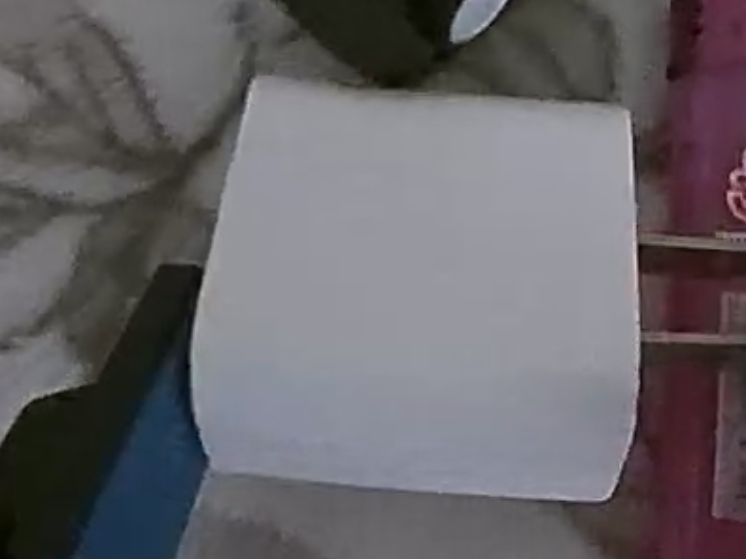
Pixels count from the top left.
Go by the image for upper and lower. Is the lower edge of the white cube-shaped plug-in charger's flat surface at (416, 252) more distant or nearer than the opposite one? nearer
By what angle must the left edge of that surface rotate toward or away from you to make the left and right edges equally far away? turn it toward me by 2°
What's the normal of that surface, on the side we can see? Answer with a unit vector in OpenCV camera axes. (-0.07, -0.41, -0.91)
